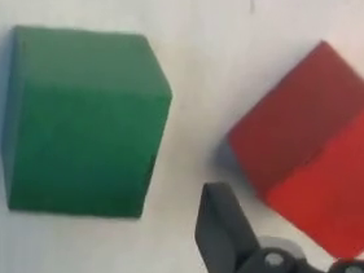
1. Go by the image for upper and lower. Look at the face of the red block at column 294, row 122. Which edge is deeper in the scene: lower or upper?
upper
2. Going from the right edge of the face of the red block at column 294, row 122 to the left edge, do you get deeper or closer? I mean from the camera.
deeper
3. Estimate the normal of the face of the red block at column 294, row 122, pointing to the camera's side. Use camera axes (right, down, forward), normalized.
x=-0.66, y=-0.53, z=-0.53
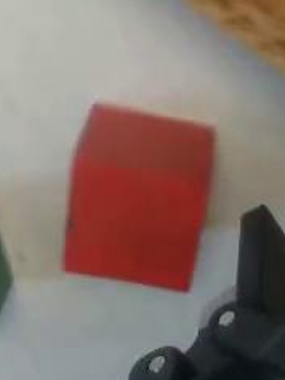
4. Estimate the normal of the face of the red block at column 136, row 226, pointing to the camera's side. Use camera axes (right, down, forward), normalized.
x=-0.12, y=0.47, z=-0.87
